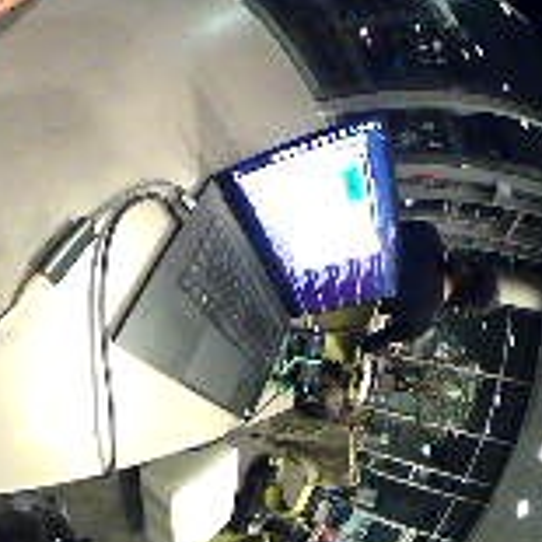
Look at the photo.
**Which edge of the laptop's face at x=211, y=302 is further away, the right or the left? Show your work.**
Normal (right, down, forward): x=0.90, y=0.04, z=-0.44
Result: The right edge

